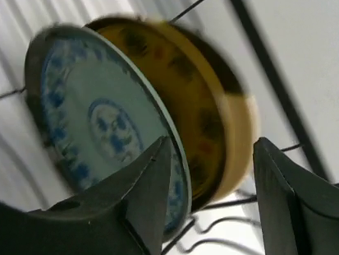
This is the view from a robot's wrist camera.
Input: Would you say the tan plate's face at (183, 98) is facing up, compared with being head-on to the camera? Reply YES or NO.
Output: NO
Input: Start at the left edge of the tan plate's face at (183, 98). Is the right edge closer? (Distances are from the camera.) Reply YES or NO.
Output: YES
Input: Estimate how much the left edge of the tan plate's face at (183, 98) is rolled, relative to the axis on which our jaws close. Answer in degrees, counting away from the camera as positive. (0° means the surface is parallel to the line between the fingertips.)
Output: 22
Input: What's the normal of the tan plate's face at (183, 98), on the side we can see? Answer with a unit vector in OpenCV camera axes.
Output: (-0.49, 0.31, -0.82)
